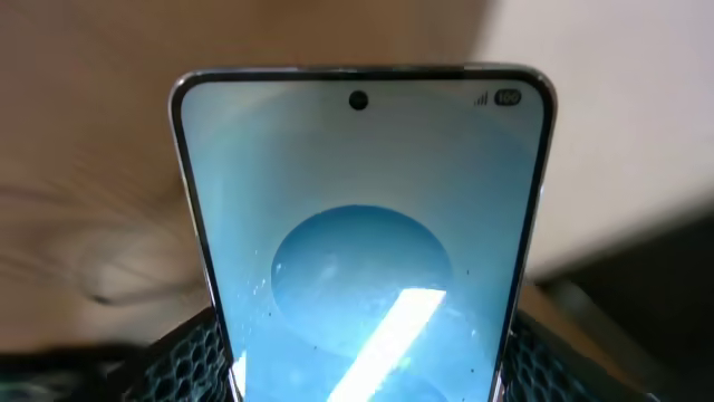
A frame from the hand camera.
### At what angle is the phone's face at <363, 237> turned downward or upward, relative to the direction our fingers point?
3° up.

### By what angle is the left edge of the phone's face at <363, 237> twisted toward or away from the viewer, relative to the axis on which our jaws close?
3° away.

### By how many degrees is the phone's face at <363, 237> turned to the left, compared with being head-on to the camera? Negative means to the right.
3

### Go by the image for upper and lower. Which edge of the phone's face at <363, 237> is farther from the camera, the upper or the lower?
Lower.

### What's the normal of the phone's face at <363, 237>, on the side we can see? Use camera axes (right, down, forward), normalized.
x=-0.07, y=0.38, z=-0.92

